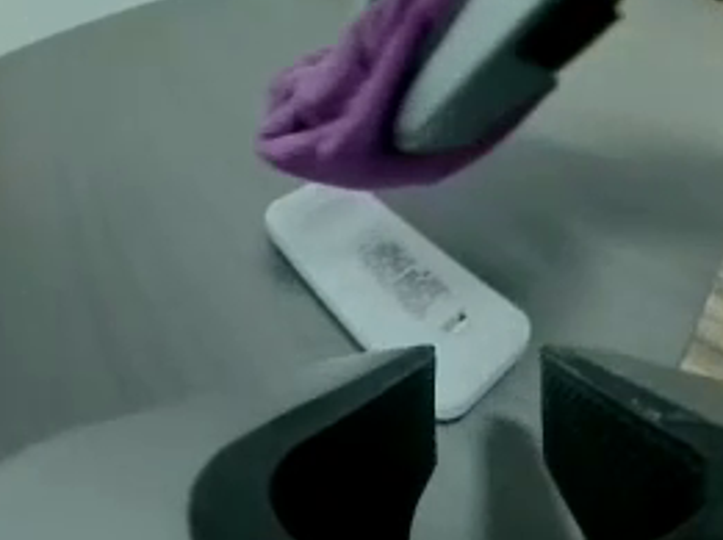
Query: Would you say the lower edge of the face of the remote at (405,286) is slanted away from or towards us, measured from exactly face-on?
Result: towards us
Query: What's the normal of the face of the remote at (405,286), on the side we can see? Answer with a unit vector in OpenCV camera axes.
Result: [-0.13, -0.60, -0.79]
